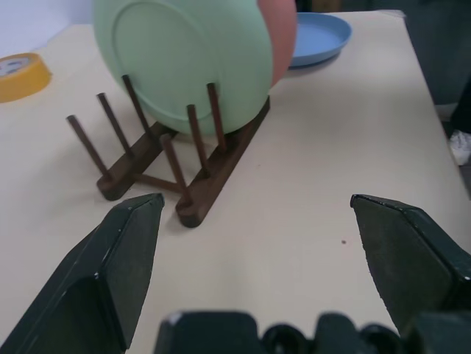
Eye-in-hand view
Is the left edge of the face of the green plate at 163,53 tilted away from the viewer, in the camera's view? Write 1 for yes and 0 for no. 1
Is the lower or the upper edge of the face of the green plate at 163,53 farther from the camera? lower
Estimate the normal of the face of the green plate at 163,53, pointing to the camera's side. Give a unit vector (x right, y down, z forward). [-0.40, 0.69, -0.61]
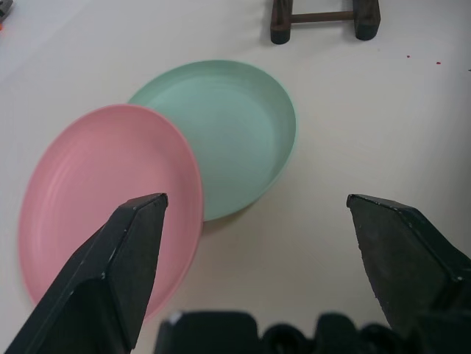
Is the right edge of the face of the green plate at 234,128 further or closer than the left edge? closer
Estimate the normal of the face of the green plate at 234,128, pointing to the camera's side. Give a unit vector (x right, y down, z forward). [-0.18, -0.45, -0.87]
